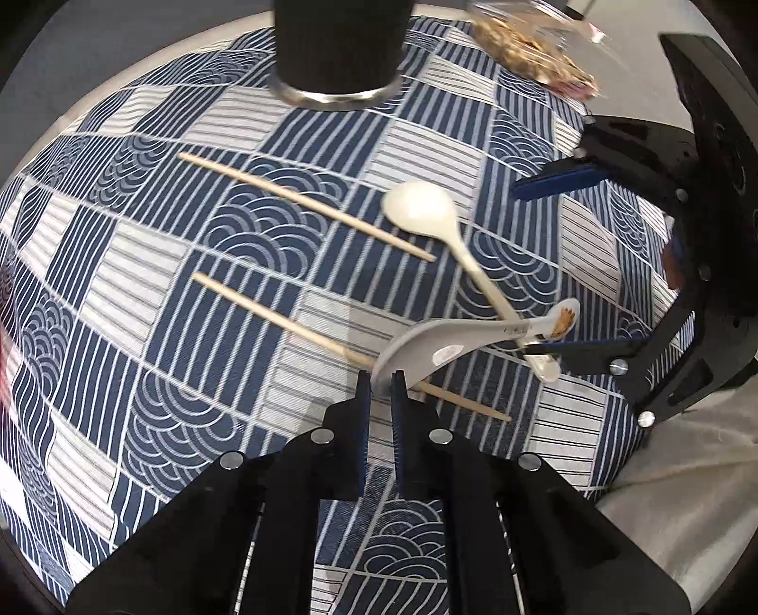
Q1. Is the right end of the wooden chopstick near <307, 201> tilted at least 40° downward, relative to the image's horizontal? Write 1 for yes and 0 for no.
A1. 0

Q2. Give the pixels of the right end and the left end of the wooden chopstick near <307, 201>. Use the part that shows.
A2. <434, 261> and <177, 154>

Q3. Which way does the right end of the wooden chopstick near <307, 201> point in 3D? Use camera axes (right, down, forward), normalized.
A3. (0.90, 0.44, 0.04)

